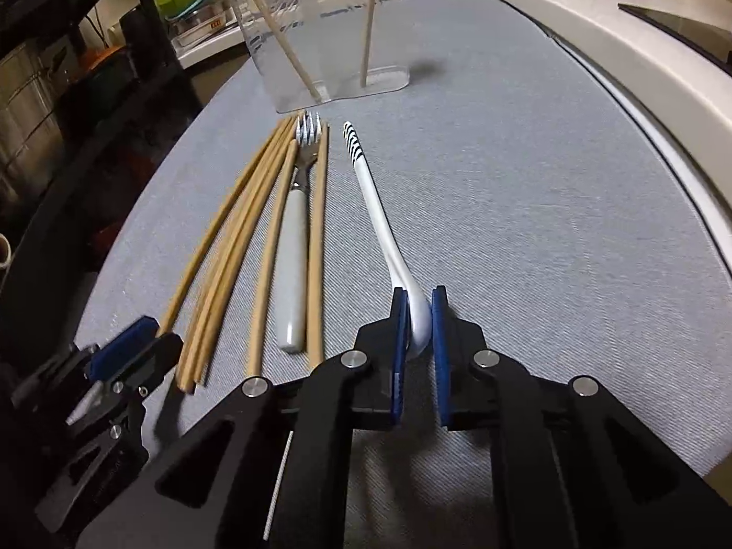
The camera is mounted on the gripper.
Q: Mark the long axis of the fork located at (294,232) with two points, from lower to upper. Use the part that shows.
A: (287,352) and (313,113)
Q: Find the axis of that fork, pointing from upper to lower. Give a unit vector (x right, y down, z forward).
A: (0.08, 0.81, -0.58)
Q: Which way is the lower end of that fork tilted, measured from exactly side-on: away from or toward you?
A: toward
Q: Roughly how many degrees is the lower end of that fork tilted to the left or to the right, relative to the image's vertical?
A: left by 6°
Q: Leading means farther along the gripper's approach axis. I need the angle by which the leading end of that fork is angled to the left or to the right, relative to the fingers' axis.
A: left by 12°
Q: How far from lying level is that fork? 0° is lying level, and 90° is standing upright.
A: 2°
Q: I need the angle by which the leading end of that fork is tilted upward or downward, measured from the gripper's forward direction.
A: up by 31°
